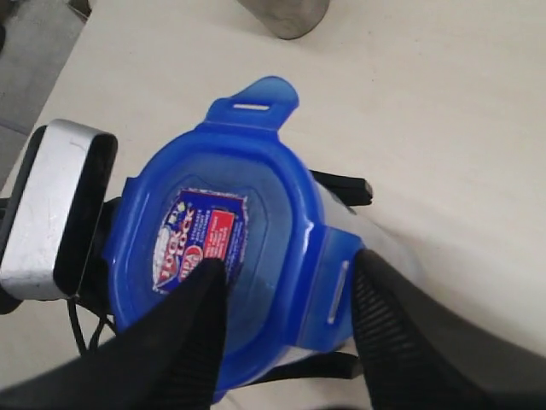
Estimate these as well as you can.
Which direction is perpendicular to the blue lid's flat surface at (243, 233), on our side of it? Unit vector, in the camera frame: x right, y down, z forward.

x=-0.49, y=-0.20, z=-0.85

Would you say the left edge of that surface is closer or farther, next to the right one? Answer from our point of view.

Farther.

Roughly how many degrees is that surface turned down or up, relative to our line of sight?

Up by 10 degrees.

